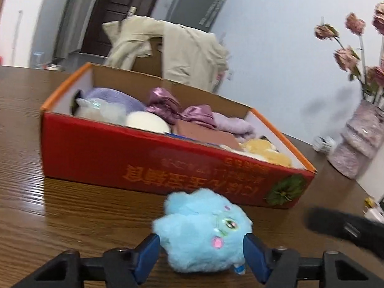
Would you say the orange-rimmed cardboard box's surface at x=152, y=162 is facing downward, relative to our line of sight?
Yep.

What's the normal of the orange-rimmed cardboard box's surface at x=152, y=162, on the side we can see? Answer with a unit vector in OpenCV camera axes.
[0.16, 0.50, -0.85]

